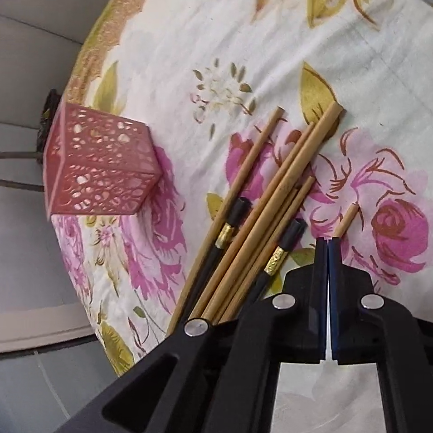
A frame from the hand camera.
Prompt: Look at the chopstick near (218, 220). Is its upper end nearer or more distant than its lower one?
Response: nearer

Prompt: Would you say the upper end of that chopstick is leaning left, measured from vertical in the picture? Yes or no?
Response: no

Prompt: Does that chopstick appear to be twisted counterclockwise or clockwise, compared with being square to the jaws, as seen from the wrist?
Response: clockwise

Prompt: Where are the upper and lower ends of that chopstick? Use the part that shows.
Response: (281, 107) and (168, 336)

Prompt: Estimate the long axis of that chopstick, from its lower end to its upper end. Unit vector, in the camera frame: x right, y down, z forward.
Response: x=0.42, y=-0.81, z=-0.41

